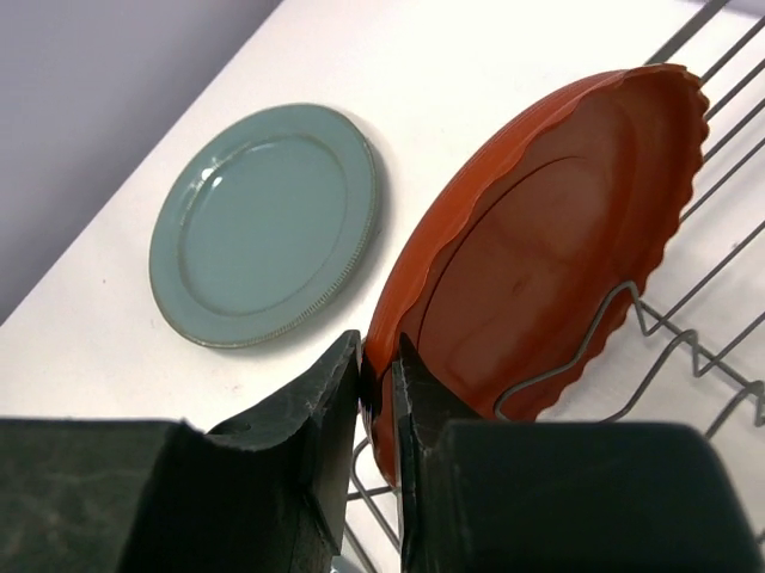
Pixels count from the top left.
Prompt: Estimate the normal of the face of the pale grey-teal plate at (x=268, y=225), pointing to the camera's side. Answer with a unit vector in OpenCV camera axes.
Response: [-0.38, -0.33, -0.86]

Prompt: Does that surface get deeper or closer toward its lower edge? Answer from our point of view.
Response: Closer

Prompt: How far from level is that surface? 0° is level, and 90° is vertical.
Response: 1 degree

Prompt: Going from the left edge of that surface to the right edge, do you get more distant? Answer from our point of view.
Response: No

